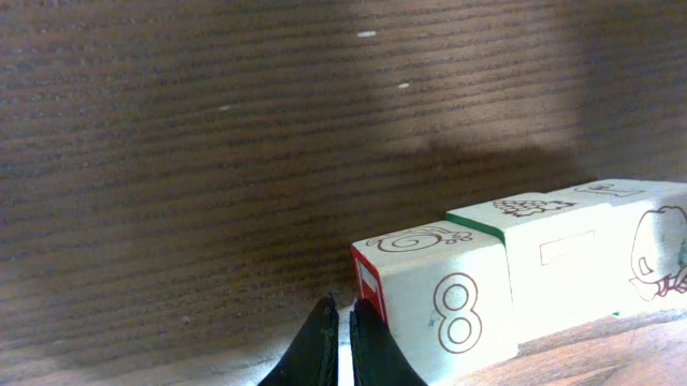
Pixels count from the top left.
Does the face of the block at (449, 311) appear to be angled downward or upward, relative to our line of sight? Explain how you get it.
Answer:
Normal (right, down, forward): x=0.10, y=0.08, z=-0.99
Result: Down
